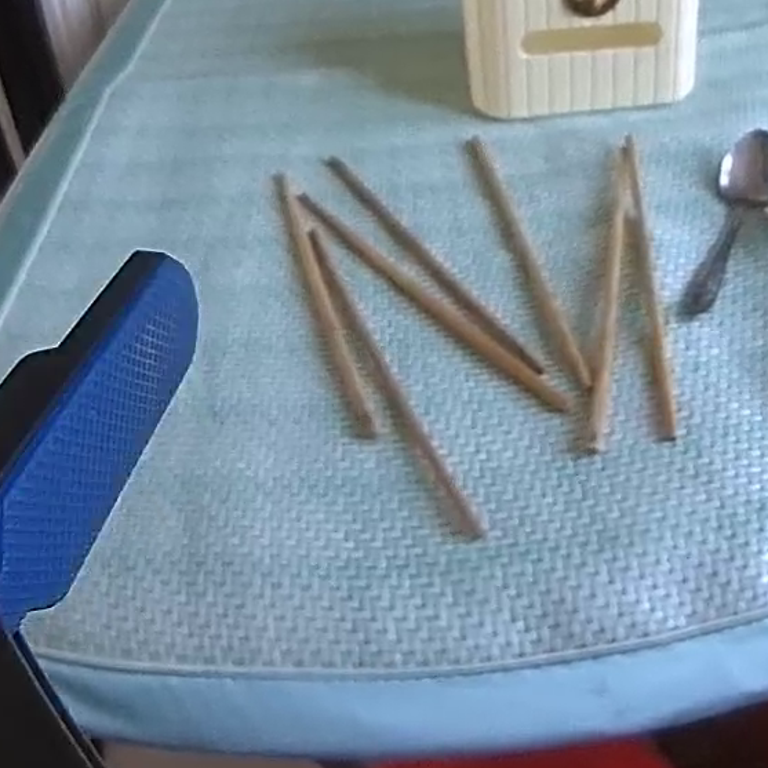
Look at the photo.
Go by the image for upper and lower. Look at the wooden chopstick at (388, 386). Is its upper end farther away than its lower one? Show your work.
Ends: upper (307, 229); lower (478, 538)
Axis, lower to upper (right, down, forward): (-0.34, -0.66, 0.67)
Result: Yep.
